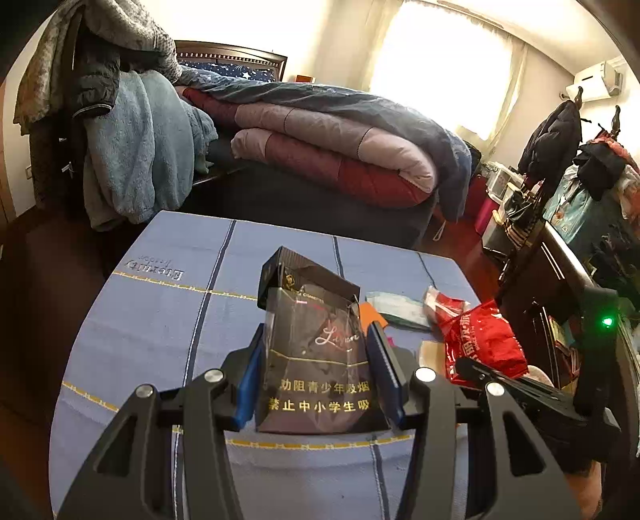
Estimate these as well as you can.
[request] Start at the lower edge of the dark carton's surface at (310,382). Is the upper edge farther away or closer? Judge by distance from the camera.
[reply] farther away
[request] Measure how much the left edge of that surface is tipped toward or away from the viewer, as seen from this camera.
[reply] toward by 22 degrees
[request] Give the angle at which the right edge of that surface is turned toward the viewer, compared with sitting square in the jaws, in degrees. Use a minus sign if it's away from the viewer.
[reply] -22
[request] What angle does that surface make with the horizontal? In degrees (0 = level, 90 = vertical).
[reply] 9 degrees
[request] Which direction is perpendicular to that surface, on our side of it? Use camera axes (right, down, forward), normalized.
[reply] [0.38, -0.73, -0.57]
